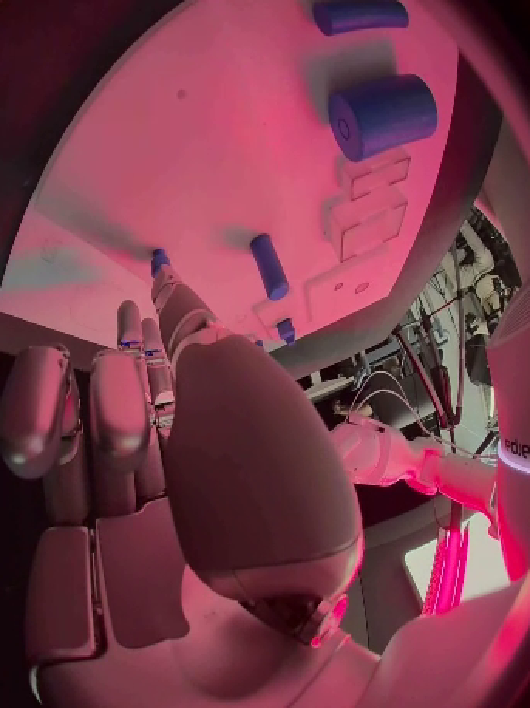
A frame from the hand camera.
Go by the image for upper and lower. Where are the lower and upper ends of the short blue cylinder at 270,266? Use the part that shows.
281,297 and 257,236
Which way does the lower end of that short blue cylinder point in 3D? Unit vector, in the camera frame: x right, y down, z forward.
x=0.31, y=0.90, z=-0.31
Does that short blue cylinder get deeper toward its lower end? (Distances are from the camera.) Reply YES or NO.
NO
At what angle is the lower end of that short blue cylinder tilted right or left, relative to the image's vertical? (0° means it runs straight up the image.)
right by 22°
